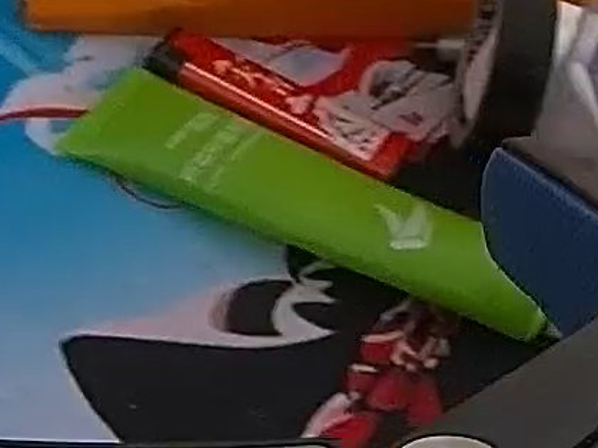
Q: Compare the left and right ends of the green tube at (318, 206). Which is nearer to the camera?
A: Right
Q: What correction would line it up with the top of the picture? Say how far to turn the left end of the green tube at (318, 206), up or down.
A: Turn it down by 25 deg
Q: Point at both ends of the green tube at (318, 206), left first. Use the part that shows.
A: (85, 93) and (554, 310)
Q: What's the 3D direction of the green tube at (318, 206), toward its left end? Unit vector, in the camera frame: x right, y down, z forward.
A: (-0.87, -0.43, 0.25)
